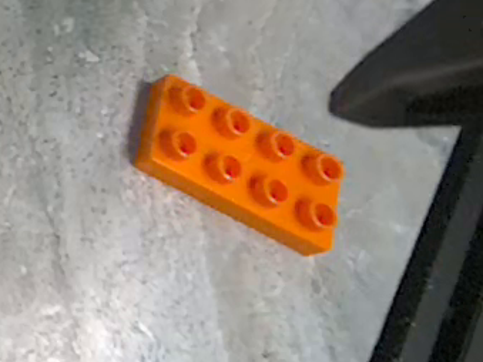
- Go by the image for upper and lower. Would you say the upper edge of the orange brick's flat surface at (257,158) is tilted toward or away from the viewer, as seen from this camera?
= away from the viewer
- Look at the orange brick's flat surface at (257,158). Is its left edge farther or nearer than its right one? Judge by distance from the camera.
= nearer
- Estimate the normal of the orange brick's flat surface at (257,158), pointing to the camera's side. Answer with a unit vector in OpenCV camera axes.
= [0.61, -0.26, -0.75]
